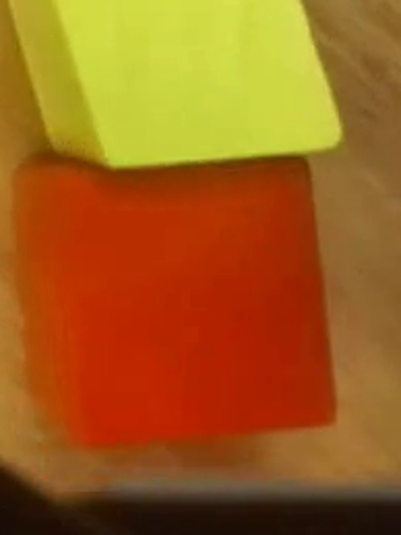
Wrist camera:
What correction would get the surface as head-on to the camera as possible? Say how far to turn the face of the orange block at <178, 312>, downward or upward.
turn it 8° up

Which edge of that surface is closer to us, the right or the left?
left

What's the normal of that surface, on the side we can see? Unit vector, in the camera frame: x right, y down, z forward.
(0.21, 0.11, -0.97)

